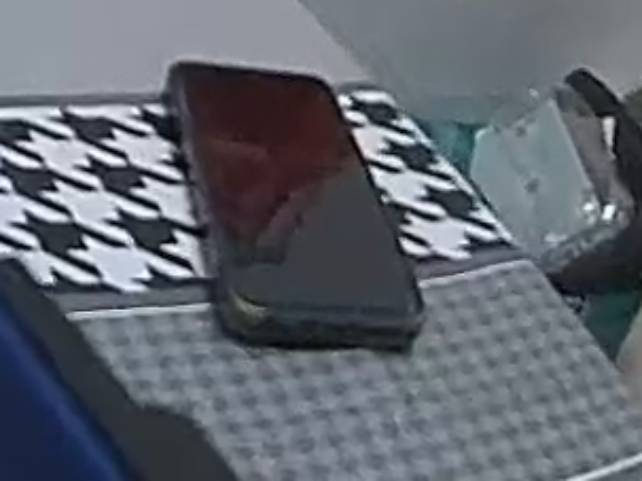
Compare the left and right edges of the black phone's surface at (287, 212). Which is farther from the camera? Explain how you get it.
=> Normal (right, down, forward): [0.30, -0.79, -0.53]
Result: Right.
